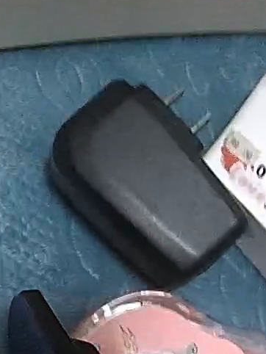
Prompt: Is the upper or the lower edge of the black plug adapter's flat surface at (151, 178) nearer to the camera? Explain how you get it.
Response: Normal (right, down, forward): (0.18, -0.34, -0.92)
Result: Lower.

